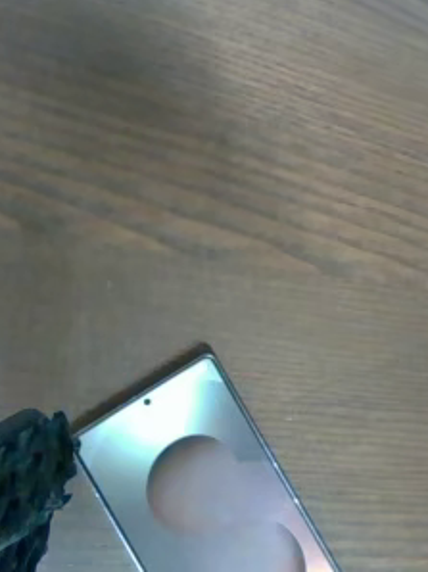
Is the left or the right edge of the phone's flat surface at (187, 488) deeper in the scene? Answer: Right.
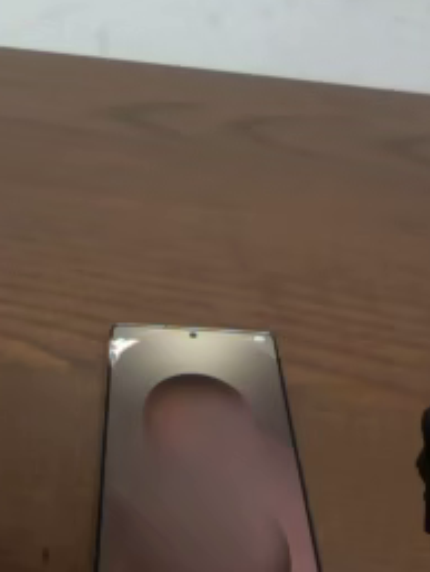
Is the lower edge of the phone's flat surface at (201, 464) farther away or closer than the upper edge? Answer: Closer.
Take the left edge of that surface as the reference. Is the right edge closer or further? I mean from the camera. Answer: Further.
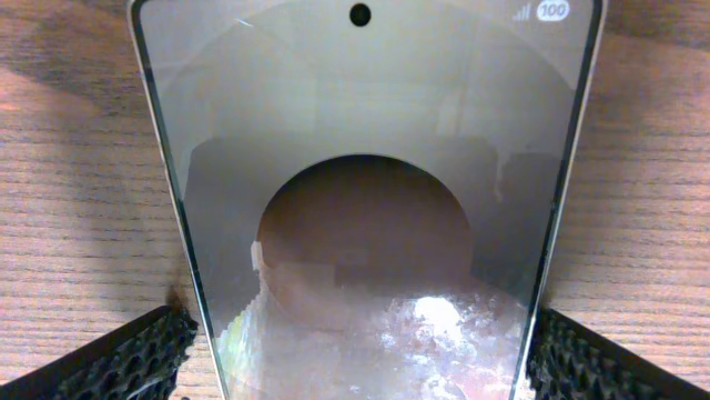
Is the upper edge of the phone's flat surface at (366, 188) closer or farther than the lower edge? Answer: Closer.
